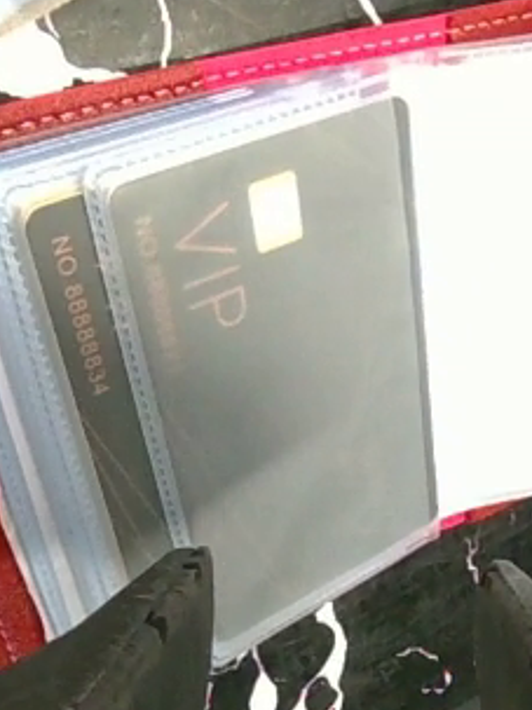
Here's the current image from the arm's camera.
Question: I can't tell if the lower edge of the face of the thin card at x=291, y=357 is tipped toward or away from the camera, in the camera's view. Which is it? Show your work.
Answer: Normal (right, down, forward): [0.48, 0.34, -0.81]
Result: away

